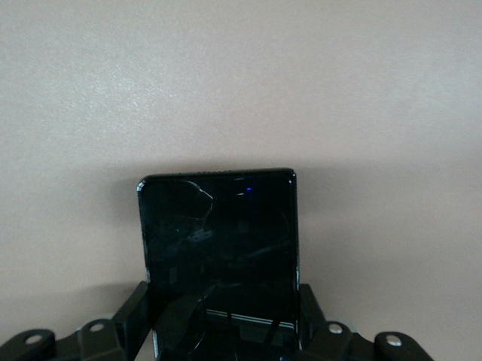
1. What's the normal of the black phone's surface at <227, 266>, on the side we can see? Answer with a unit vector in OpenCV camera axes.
x=-0.08, y=0.09, z=-0.99
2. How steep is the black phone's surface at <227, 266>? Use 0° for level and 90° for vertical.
14°
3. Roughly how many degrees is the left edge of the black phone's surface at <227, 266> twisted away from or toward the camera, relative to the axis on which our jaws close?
Away from the camera by 4°
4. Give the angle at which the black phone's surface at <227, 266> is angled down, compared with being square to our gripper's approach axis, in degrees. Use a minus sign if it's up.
1
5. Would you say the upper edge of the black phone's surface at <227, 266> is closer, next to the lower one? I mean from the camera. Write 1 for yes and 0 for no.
1
